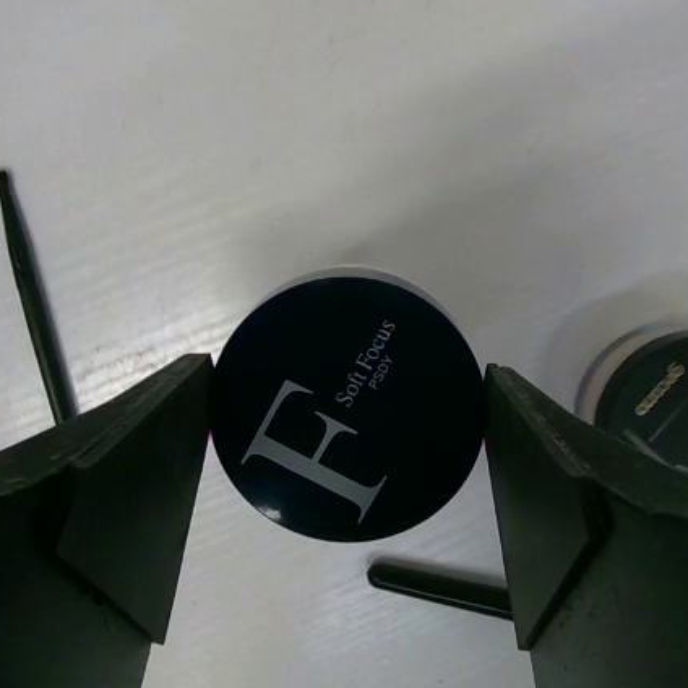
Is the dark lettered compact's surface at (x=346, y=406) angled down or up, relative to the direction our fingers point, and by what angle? 43 degrees up.
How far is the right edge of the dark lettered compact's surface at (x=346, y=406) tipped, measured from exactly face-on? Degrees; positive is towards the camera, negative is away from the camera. 3
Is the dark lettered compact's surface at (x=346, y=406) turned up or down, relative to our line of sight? Down.
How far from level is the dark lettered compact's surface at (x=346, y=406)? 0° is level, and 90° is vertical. 4 degrees.
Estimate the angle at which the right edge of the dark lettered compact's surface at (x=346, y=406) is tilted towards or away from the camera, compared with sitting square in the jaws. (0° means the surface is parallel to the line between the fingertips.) 1 degree towards.
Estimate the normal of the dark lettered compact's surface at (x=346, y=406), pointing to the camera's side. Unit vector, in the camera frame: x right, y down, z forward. x=-0.06, y=0.19, z=-0.98
